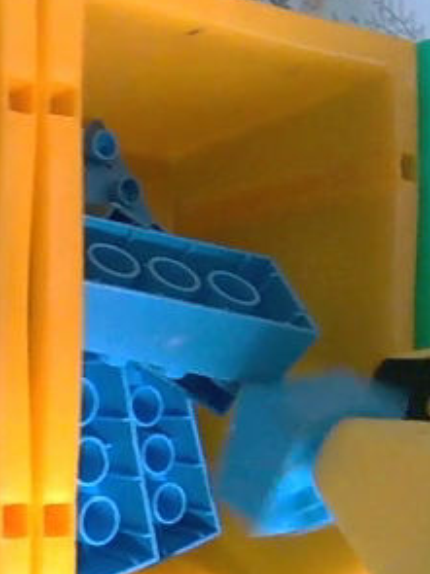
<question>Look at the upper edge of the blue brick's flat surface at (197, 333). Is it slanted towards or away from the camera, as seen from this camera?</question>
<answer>Towards the camera.</answer>
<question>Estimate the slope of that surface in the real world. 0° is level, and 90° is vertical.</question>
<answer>37°.</answer>
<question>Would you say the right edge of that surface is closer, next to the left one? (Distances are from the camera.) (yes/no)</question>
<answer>No.</answer>
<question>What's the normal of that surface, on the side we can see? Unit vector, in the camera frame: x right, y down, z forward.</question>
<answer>x=0.45, y=0.46, z=-0.77</answer>
